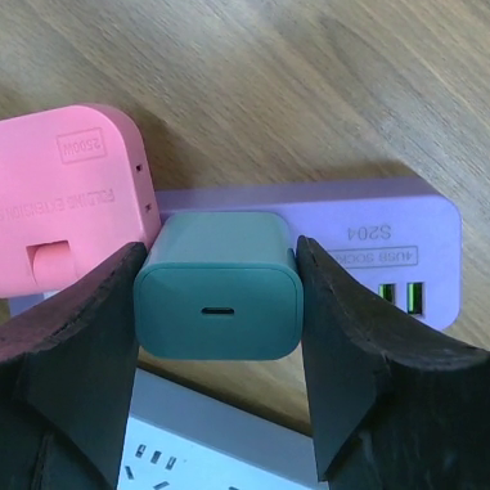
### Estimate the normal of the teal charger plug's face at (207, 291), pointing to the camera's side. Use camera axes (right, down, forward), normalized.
(-0.01, 0.34, -0.94)

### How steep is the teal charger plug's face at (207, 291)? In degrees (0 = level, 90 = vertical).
4°

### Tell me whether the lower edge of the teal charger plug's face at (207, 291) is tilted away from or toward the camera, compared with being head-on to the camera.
away

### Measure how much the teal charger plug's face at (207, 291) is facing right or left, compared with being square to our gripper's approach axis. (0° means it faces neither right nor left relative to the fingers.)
left by 1°

